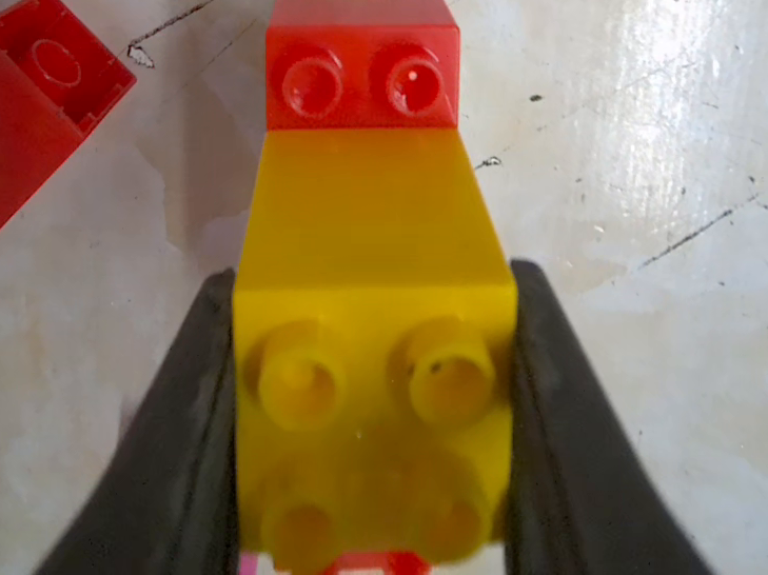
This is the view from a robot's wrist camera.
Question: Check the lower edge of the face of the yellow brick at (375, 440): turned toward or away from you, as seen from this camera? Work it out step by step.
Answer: Normal (right, down, forward): (0.08, 0.44, -0.89)
Result: Away from me.

